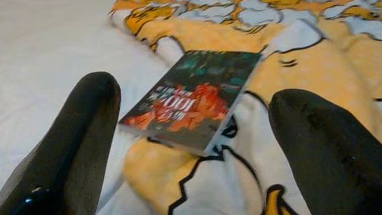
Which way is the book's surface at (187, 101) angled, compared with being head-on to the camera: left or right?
Left.
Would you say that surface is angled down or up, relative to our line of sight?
Up.
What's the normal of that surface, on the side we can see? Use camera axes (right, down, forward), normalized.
(-0.25, -0.75, -0.62)
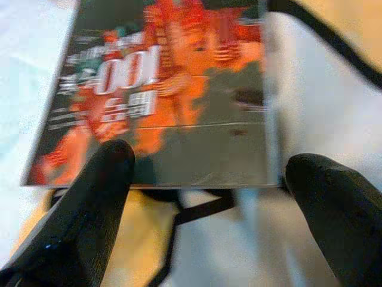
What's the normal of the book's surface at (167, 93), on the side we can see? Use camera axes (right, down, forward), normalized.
(-0.27, -0.33, -0.90)
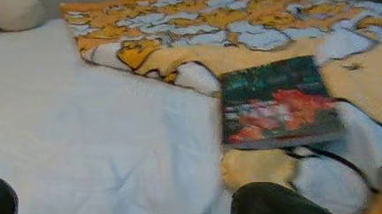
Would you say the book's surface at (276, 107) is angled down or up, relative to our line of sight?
Up.
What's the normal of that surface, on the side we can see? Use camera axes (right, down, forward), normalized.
(-0.20, -0.83, -0.52)
